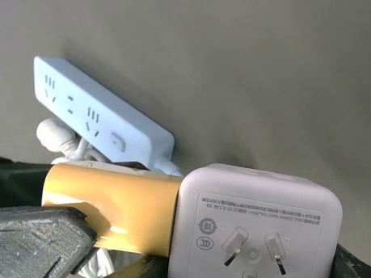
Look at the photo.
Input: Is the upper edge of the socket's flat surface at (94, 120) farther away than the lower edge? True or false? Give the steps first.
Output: Normal (right, down, forward): [-0.71, 0.14, -0.69]
Result: false
